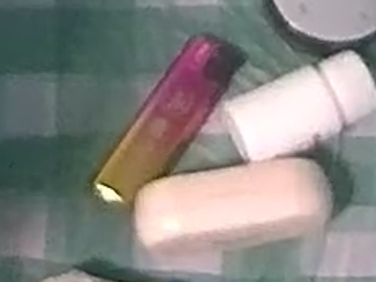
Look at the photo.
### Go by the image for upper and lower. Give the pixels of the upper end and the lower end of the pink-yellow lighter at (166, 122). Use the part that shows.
(223, 38) and (107, 204)

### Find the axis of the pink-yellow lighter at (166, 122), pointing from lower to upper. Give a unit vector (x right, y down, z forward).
(0.54, -0.83, 0.14)

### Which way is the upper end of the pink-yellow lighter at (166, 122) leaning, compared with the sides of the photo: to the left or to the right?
right

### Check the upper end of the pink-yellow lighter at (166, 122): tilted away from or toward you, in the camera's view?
away

